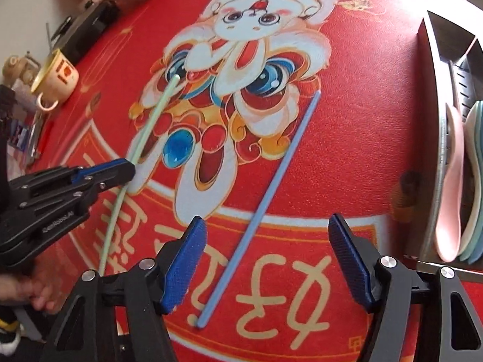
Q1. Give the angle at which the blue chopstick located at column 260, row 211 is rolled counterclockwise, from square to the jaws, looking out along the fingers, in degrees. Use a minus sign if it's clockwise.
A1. -29

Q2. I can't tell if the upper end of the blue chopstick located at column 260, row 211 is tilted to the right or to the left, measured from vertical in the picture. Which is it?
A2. Right

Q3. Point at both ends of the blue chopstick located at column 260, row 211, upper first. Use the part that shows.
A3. column 320, row 90 and column 198, row 327

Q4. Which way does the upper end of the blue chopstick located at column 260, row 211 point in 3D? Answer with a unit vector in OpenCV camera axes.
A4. (0.47, -0.88, 0.09)

